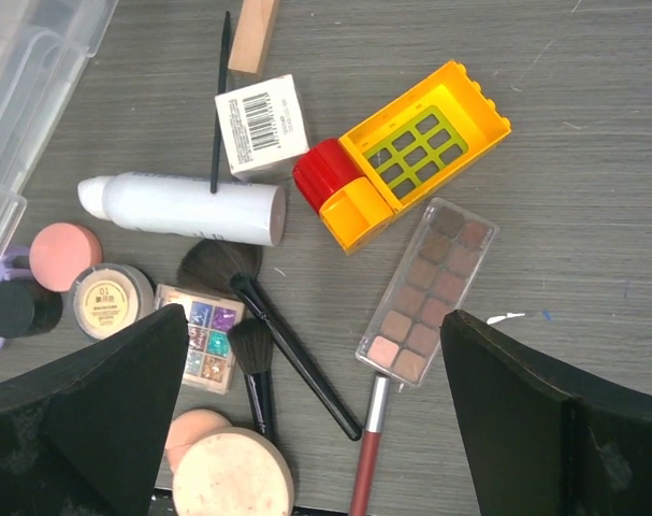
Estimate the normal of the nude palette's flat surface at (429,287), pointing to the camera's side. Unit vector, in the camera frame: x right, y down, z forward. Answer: (-0.19, -0.02, -0.98)
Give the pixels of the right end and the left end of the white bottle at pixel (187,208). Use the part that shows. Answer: (284,222) and (78,193)
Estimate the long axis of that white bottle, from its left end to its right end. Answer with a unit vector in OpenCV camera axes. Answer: (0.98, 0.15, -0.14)
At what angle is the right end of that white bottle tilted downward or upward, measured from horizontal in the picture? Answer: 8 degrees downward
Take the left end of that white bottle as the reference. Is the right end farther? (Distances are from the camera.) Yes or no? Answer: no
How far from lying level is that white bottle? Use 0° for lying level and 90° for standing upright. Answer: 0 degrees
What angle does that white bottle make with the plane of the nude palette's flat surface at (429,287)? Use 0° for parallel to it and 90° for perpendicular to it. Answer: 3 degrees
